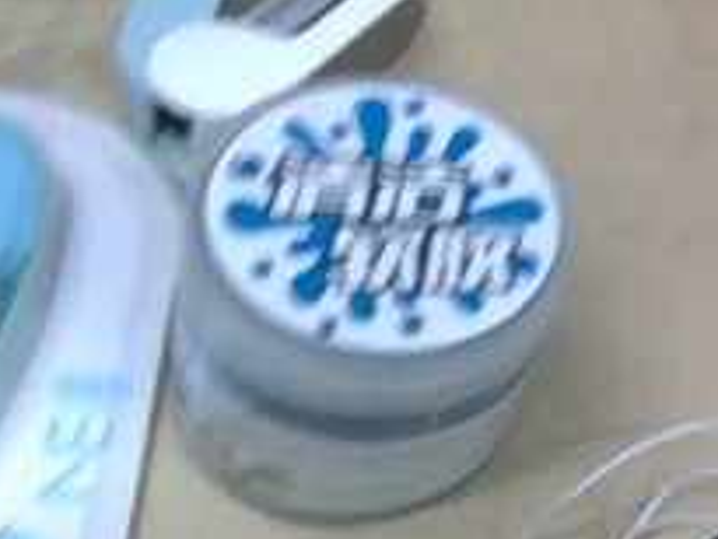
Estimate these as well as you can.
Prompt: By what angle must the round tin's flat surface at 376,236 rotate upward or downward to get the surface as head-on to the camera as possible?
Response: Turn it downward by 32 degrees

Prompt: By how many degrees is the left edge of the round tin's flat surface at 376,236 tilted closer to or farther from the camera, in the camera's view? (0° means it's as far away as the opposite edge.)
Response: Closer to the camera by 6 degrees

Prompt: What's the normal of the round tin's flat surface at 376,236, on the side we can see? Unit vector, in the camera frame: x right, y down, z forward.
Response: [0.08, -0.50, -0.86]

